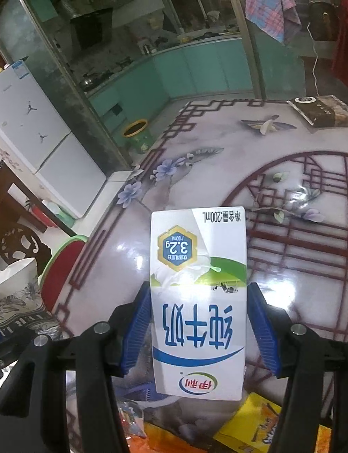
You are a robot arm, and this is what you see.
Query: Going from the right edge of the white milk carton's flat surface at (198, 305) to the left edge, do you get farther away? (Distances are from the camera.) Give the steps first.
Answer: Normal (right, down, forward): [-0.31, -0.18, -0.93]
Result: yes
